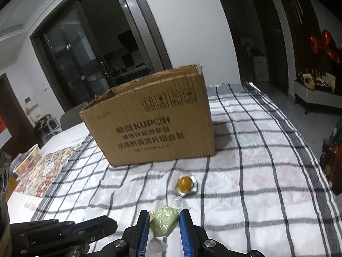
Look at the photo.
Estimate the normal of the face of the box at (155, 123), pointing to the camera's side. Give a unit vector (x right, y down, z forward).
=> x=-0.15, y=0.52, z=-0.84
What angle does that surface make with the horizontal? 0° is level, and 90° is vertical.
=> 90°
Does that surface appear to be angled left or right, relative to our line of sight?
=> left
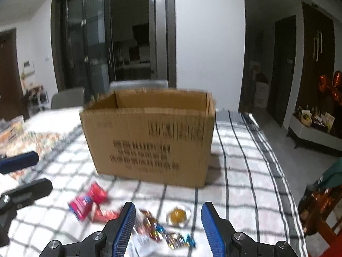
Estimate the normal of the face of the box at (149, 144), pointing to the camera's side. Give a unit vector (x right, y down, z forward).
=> x=-0.19, y=0.45, z=-0.87
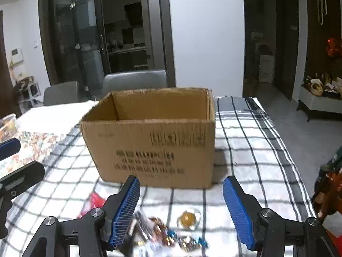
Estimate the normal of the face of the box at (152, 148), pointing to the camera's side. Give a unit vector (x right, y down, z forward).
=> x=-0.16, y=0.54, z=-0.83
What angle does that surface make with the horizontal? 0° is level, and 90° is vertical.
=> 89°
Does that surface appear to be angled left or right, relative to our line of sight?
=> left
